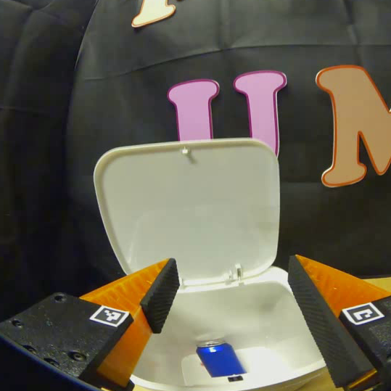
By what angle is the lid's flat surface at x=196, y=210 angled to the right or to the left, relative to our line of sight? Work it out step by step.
Normal (right, down, forward): x=0.10, y=0.36, z=-0.93
Result: Right by 7 degrees

